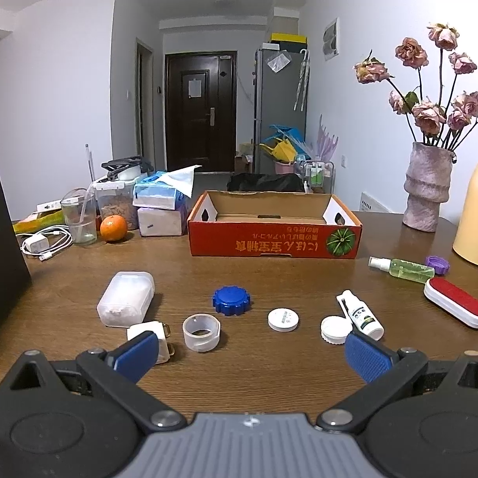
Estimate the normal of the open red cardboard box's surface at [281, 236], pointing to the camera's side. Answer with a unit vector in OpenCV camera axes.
(-0.03, 0.44, -0.90)
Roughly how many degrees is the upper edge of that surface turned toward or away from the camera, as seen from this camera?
26° toward
